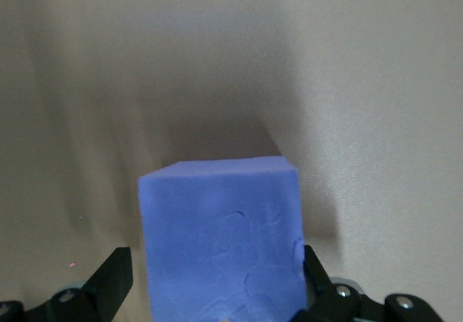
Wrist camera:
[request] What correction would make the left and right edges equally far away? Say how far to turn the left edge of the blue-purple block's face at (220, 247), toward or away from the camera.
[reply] turn it toward the camera by 5°
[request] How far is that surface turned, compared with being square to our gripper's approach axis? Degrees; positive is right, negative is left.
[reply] -3
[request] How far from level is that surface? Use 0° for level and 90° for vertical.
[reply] 4°
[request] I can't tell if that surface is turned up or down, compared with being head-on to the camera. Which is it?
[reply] down
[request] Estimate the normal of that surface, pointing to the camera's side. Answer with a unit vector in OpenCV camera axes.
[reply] [-0.05, 0.07, -1.00]
